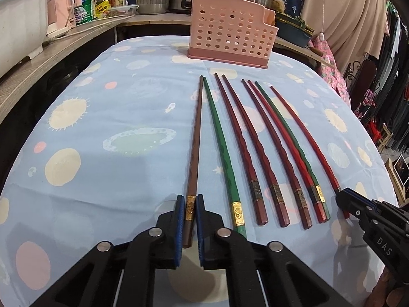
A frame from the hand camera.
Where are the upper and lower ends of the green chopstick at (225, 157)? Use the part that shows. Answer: (203, 77) and (240, 238)
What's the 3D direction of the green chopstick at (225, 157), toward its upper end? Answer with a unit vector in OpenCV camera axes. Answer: (-0.12, -0.79, 0.60)
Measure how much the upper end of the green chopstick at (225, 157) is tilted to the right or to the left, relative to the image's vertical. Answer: Left by 13°.
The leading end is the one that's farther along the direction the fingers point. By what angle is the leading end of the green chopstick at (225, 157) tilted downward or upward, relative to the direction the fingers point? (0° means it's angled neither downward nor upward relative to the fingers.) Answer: Up by 38°.
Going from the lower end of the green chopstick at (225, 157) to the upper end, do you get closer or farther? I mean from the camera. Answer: Farther.
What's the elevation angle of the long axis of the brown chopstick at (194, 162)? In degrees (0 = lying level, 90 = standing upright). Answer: 0°.
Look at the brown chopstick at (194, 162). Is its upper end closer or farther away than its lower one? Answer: Farther away.
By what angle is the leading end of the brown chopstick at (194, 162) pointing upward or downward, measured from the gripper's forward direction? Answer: Up by 37°.
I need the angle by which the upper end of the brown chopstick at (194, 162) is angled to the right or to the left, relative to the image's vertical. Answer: Right by 5°.
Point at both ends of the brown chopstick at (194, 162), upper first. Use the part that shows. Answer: (201, 76) and (186, 248)
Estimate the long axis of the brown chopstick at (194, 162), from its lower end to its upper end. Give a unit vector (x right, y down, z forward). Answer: (0.03, -0.79, 0.62)
